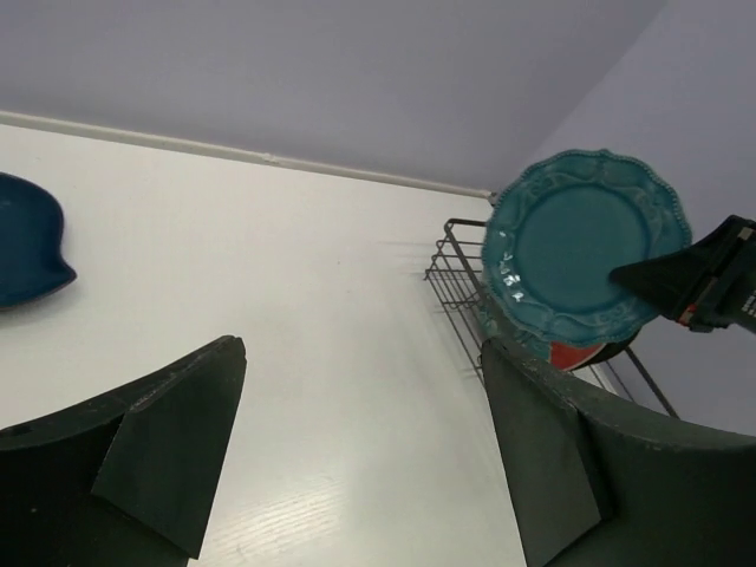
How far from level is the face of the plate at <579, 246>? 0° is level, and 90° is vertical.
71 deg.
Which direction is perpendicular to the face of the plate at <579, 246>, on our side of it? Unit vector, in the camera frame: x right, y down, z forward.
x=-0.52, y=-0.04, z=-0.85
